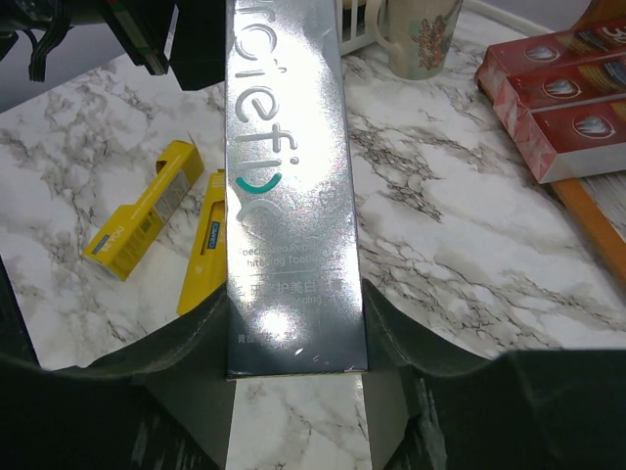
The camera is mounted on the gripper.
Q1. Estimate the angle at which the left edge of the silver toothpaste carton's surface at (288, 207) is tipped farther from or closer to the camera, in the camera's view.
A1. farther by 5°

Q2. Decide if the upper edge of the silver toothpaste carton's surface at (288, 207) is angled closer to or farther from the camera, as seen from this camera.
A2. farther

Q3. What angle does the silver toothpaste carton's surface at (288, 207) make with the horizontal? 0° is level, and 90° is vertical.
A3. 18°

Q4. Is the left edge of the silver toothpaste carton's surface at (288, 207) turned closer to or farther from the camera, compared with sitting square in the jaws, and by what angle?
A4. farther by 1°

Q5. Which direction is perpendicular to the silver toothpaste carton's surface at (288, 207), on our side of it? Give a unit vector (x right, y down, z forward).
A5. [-0.03, -0.27, -0.96]

